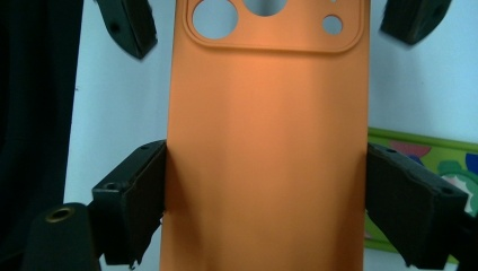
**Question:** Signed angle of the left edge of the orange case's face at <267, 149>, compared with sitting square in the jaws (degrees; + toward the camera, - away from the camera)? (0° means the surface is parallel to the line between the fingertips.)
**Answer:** -2

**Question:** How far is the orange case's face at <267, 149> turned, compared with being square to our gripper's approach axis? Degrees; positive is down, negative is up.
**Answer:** -18

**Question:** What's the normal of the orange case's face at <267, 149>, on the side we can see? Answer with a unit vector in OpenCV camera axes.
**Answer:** x=-0.02, y=-0.02, z=-1.00

